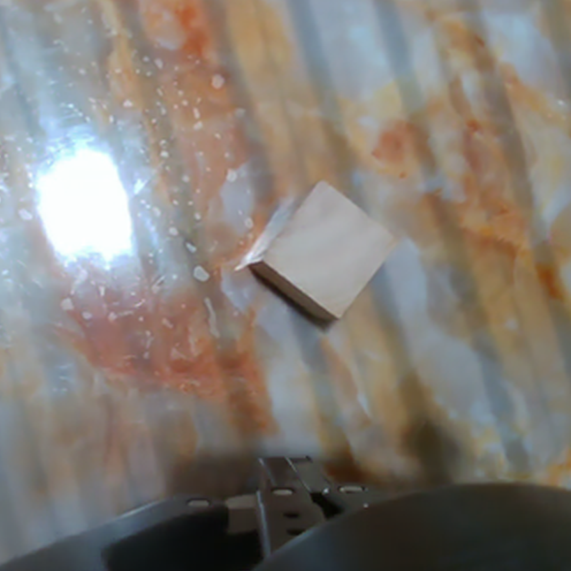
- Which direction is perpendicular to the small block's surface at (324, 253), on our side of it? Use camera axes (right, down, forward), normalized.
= [0.20, 0.01, -0.98]
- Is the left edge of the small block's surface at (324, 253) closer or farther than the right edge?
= closer
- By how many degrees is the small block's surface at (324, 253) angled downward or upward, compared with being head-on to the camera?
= 2° upward
